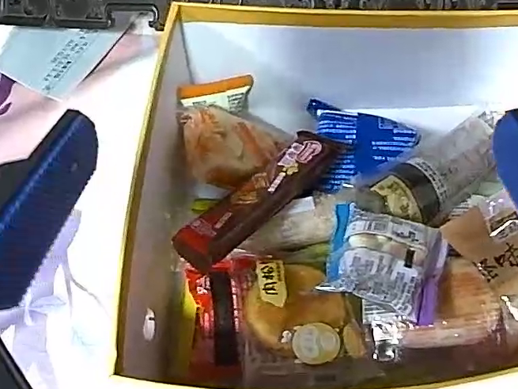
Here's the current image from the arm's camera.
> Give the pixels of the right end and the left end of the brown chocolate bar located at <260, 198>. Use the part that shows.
<335, 133> and <183, 259>
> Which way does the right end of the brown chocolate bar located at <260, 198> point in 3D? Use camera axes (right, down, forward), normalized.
[0.72, -0.62, 0.31]
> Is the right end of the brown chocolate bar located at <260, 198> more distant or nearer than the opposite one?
more distant
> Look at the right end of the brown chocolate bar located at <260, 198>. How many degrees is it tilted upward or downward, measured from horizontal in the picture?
40 deg up
